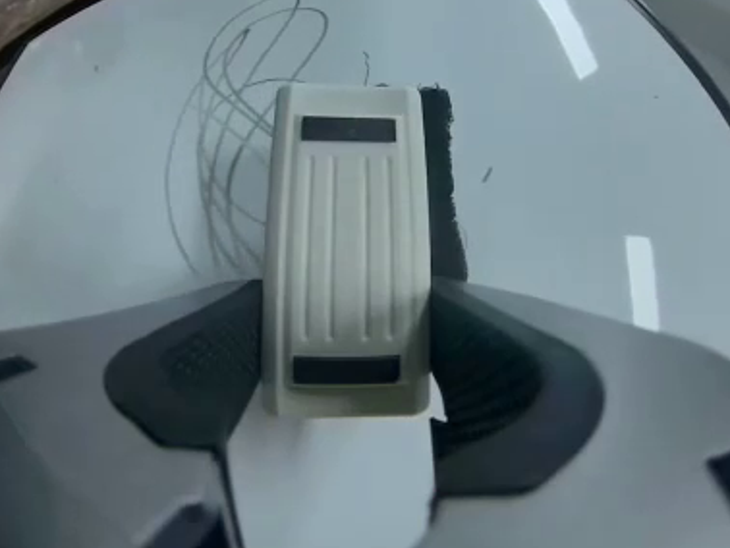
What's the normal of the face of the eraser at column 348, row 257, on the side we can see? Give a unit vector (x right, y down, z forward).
x=0.11, y=0.13, z=-0.98
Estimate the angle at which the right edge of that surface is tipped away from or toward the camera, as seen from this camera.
Away from the camera by 3 deg
